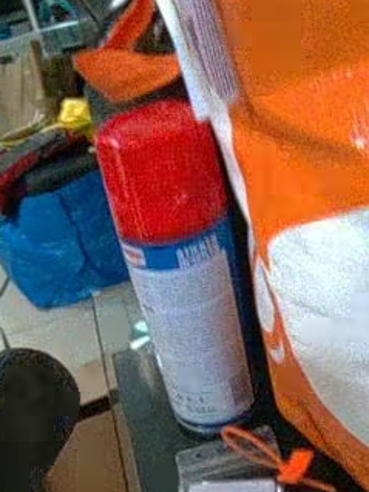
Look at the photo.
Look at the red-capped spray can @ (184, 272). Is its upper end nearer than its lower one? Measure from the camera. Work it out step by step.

Ends: upper (145, 105); lower (222, 430)
Axis, lower to upper (right, down, forward): (-0.20, -0.85, -0.49)
Result: yes

